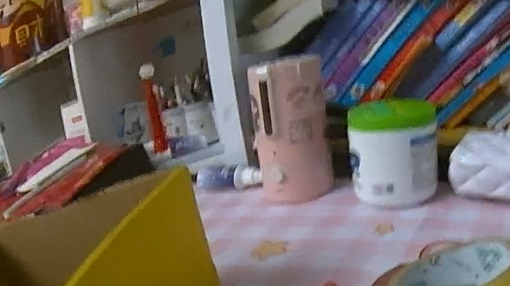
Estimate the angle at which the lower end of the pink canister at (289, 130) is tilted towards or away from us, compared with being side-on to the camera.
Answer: 12° away
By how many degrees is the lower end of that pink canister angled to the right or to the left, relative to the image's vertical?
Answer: 7° right
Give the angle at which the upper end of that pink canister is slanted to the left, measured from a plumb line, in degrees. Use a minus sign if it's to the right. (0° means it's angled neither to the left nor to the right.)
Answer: -1
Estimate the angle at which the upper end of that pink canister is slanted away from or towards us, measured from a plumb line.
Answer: 1° away
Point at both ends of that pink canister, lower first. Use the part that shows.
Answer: (300, 202) and (281, 58)
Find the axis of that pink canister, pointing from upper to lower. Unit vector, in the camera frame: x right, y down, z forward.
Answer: x=0.19, y=0.96, z=0.21
